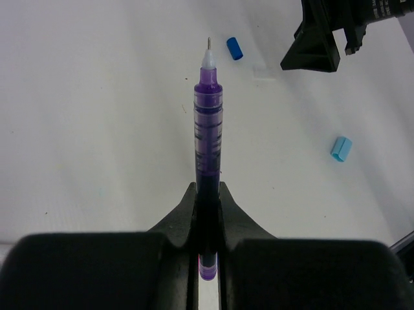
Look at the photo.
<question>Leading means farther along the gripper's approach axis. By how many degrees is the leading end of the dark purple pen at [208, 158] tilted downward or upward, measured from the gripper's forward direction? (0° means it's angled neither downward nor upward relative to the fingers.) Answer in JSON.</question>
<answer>{"direction": "up", "degrees": 71}</answer>
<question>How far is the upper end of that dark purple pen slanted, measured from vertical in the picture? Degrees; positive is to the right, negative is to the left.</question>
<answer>0</answer>
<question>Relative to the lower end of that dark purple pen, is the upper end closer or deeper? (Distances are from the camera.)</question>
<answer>Closer</answer>
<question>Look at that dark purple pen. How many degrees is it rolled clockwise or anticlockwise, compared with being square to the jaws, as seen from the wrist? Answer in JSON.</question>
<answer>{"direction": "clockwise", "degrees": 1}</answer>
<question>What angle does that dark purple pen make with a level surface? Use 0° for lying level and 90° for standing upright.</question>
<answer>42°</answer>
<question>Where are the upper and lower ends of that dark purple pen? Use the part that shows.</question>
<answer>[208, 37] and [207, 279]</answer>
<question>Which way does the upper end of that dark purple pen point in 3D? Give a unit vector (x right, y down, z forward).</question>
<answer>[0.00, -0.85, -0.52]</answer>
